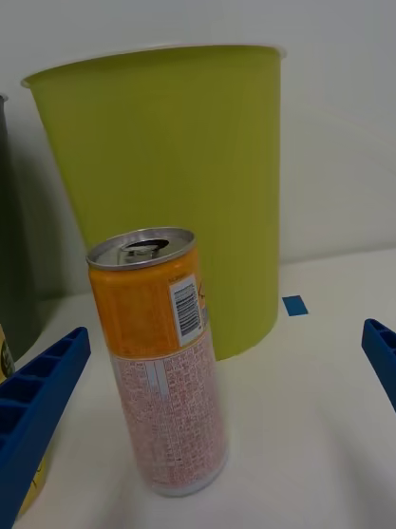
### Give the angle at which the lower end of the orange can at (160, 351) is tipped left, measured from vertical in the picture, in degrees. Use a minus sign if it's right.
-11

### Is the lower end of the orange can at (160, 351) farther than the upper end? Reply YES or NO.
YES

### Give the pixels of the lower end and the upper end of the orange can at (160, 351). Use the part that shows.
(189, 493) and (136, 231)

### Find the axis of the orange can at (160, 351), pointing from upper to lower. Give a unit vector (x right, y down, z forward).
x=0.15, y=0.92, z=0.36

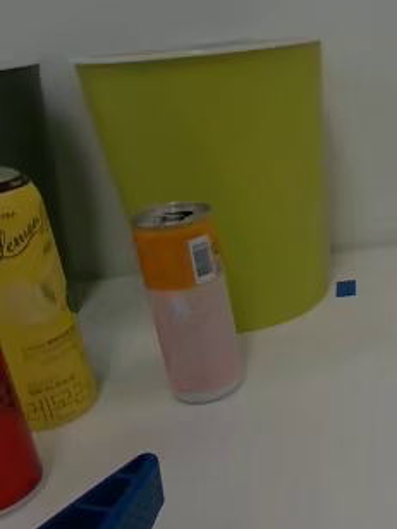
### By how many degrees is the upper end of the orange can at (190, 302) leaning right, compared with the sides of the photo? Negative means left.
-13

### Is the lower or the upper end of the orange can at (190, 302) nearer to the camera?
Upper

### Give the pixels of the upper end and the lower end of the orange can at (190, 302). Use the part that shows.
(168, 203) and (212, 401)

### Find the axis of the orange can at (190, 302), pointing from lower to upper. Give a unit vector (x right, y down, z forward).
x=-0.18, y=-0.92, z=-0.35

